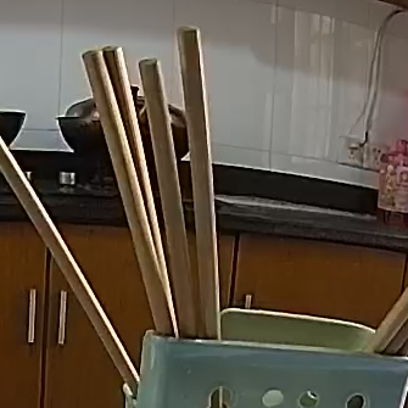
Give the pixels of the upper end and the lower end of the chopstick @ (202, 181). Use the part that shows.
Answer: (188, 27) and (210, 338)
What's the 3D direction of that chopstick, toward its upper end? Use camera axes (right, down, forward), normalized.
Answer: x=-0.04, y=-0.89, z=-0.45
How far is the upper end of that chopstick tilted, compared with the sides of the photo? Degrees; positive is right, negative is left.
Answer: -4
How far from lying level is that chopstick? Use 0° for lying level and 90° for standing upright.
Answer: 64°
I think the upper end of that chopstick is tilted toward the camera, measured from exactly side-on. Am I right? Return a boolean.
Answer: True
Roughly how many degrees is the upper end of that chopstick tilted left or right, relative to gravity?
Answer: 8° left
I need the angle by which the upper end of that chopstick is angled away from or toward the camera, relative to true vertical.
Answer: 25° toward
